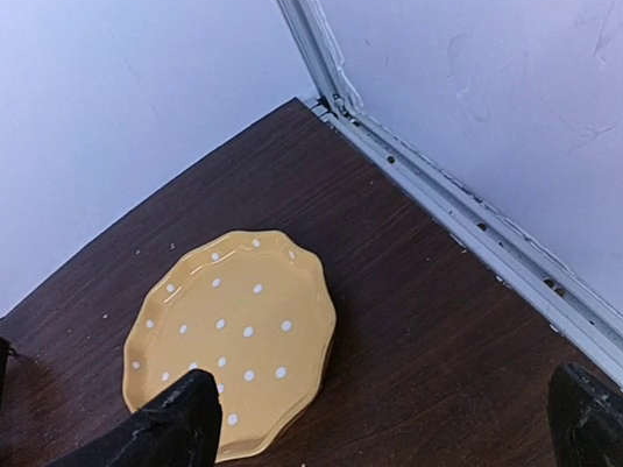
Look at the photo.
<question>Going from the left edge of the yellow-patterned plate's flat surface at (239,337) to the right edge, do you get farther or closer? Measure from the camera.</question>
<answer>Closer</answer>
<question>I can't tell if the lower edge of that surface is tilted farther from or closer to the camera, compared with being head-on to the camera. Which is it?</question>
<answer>Closer</answer>
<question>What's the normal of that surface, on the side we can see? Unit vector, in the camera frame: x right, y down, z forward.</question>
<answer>[-0.40, -0.59, -0.70]</answer>
